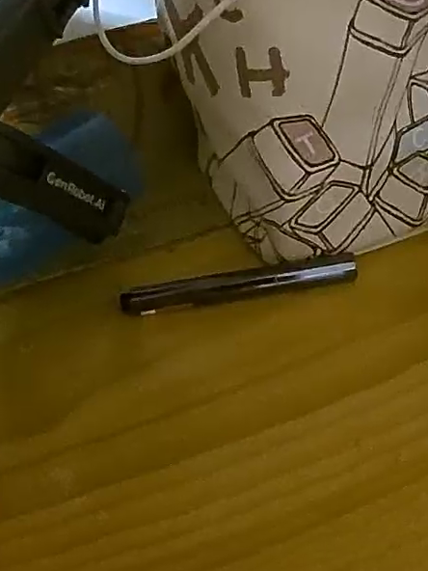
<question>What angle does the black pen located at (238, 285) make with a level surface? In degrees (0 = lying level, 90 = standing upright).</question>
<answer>1 degree</answer>
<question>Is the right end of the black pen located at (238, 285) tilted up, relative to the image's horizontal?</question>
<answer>yes</answer>
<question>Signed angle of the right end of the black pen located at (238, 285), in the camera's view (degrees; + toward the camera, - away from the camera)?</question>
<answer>4</answer>
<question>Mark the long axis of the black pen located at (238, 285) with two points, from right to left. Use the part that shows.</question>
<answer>(357, 266) and (120, 304)</answer>
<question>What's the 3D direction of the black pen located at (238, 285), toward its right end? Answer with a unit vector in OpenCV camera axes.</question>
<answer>[0.98, -0.16, -0.10]</answer>
